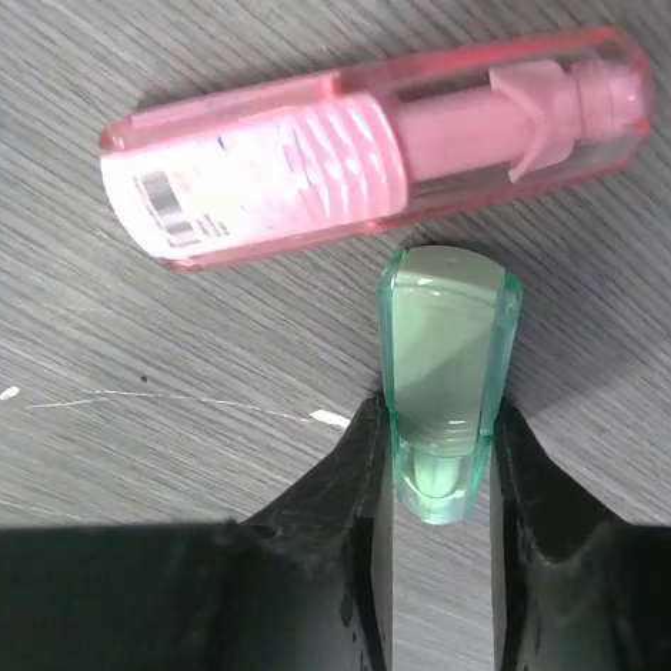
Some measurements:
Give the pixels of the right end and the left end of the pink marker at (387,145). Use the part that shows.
(652,88) and (112,205)
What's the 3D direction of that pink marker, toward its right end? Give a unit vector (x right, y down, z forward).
[0.95, -0.19, -0.27]
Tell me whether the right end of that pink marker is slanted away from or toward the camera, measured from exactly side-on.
Toward the camera.
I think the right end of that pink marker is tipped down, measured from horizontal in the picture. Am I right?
No.
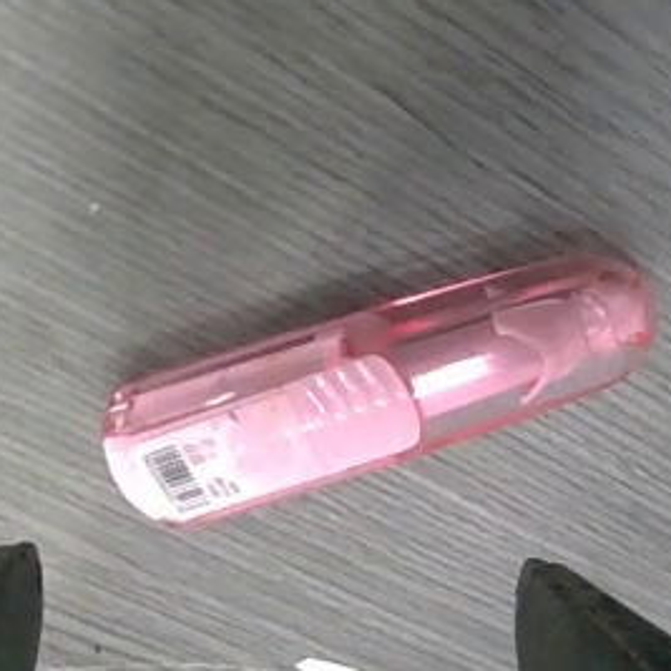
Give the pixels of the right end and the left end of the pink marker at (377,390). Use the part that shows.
(653,298) and (113,478)
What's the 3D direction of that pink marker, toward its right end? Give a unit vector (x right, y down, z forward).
[0.93, -0.32, -0.15]
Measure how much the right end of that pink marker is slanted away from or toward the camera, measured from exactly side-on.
Toward the camera by 8°.
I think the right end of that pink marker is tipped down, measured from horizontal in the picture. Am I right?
No.
